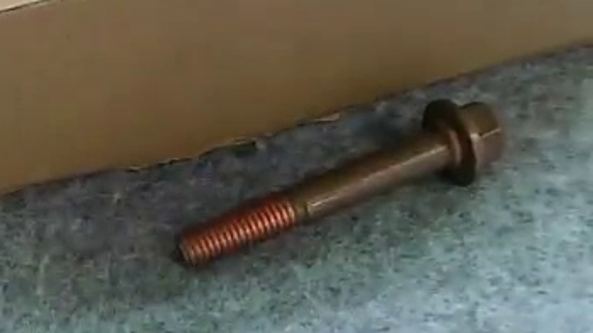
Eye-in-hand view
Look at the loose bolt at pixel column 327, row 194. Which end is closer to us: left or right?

The left end

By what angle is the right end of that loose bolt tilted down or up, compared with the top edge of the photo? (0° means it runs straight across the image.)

22° up

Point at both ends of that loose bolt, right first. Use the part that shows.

column 499, row 124 and column 178, row 254

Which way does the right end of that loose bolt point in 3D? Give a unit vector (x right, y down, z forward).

x=0.89, y=-0.35, z=0.29

